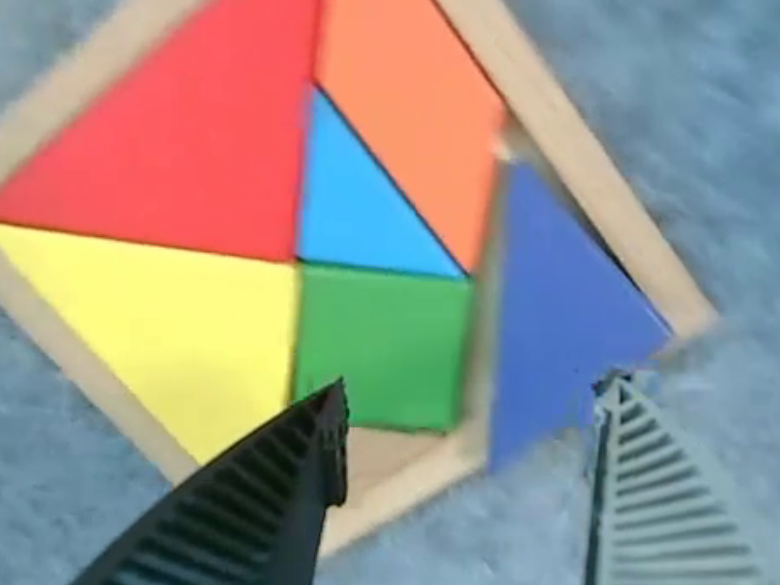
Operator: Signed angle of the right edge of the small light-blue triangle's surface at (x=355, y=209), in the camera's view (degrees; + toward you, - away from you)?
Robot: 8
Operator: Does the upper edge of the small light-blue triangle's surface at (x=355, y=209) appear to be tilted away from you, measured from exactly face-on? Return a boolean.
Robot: false
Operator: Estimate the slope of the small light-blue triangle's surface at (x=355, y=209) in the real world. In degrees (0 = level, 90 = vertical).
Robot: 1°
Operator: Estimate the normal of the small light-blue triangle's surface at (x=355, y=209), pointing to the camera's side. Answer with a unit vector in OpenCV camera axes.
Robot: (-0.09, 0.30, -0.95)
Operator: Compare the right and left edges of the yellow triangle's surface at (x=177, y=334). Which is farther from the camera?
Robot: left
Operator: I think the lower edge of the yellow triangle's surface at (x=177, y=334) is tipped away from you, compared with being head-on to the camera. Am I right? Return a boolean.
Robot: true
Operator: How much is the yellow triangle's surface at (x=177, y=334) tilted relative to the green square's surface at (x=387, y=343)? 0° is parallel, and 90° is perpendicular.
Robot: 2°
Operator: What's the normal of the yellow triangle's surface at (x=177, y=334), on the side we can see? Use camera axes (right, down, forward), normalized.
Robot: (-0.11, 0.32, -0.94)
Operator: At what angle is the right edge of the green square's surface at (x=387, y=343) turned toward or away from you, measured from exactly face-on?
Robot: toward by 5°
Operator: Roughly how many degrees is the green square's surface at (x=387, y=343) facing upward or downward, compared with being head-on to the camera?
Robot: down by 23°
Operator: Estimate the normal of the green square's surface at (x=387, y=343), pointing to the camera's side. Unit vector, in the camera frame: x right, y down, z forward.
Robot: (-0.08, 0.33, -0.94)
